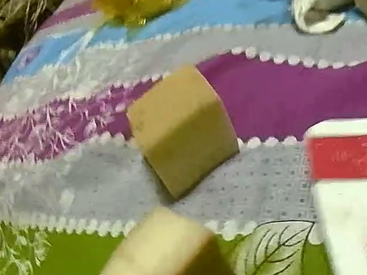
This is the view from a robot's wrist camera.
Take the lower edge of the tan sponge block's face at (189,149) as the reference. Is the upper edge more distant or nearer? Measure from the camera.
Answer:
nearer
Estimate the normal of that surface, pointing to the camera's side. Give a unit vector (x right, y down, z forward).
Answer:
x=0.31, y=0.40, z=-0.86
